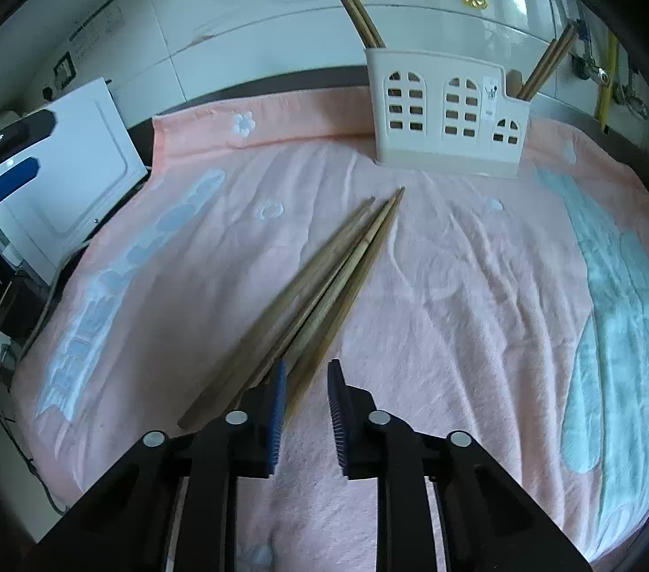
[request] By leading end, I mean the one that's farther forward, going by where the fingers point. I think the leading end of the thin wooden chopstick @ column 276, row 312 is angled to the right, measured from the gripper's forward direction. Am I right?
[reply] yes
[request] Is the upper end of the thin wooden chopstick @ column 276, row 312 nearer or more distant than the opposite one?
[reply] more distant
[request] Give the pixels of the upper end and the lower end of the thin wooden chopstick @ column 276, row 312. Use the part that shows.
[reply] column 374, row 199 and column 180, row 426
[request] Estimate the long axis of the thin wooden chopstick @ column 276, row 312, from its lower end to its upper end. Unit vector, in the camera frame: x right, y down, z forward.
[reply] (0.55, -0.69, 0.48)
